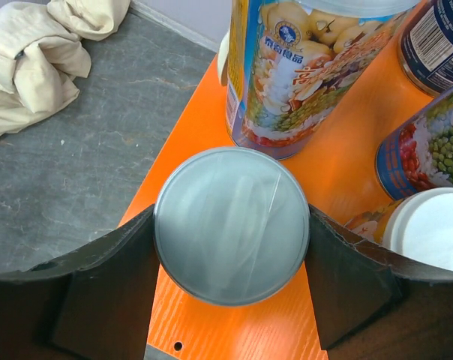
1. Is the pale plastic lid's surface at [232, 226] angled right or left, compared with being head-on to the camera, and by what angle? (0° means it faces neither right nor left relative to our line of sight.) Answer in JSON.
{"direction": "right", "degrees": 2}
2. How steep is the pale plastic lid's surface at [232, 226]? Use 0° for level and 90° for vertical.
11°
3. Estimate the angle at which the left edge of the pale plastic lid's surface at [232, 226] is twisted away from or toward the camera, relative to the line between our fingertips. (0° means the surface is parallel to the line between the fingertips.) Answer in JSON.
{"direction": "toward", "degrees": 2}
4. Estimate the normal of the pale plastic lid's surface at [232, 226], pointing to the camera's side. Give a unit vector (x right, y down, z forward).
x=0.01, y=-0.08, z=-1.00
